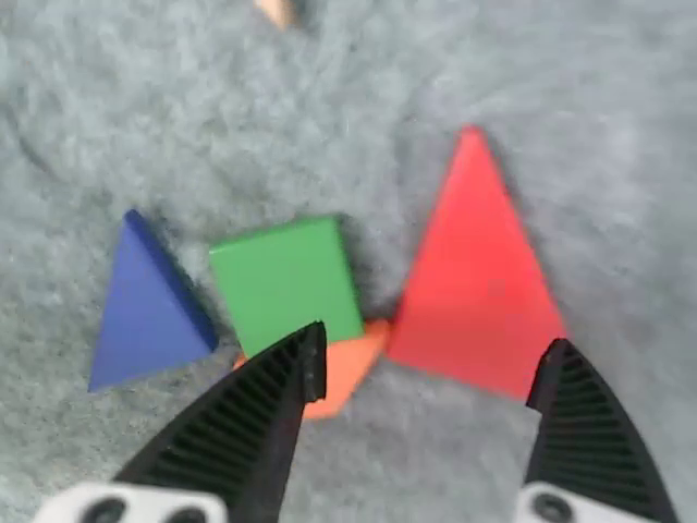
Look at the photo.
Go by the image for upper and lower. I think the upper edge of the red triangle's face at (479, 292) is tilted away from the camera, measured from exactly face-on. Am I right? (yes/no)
no
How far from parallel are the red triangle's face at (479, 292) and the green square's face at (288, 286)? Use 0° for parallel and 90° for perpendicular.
0°
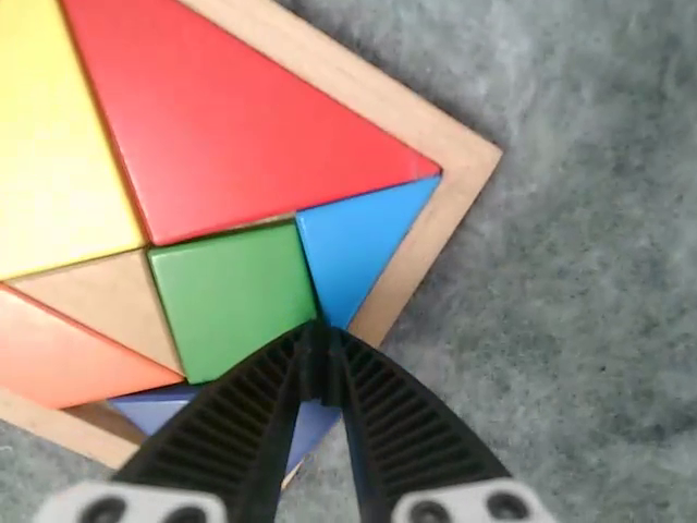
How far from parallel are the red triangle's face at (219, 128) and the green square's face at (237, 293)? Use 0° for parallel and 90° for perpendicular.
1°
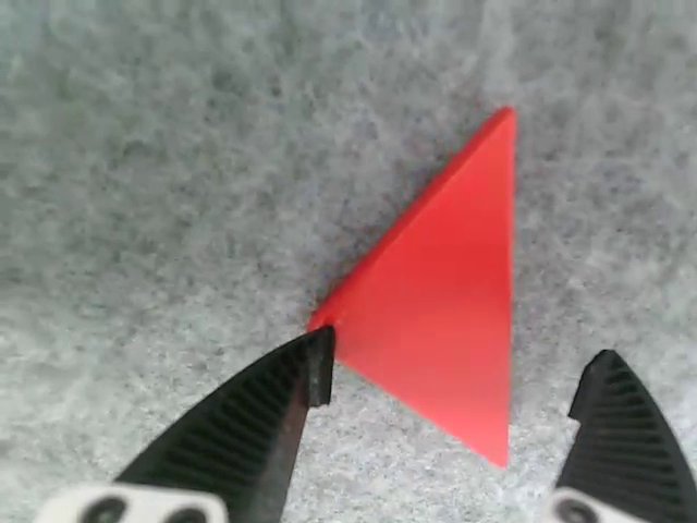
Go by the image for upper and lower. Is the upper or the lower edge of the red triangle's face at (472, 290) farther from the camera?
lower
